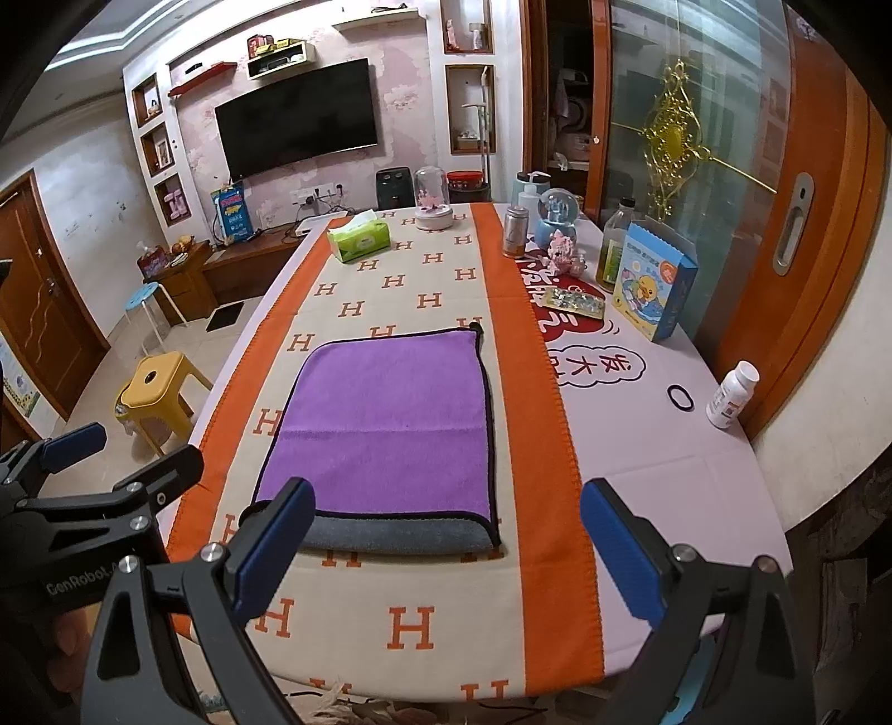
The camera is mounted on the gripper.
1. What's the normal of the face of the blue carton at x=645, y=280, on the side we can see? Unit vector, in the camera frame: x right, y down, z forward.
(-0.94, 0.27, -0.22)
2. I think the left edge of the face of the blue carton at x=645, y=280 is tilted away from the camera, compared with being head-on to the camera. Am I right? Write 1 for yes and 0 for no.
1
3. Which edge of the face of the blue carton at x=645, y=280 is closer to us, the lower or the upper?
upper
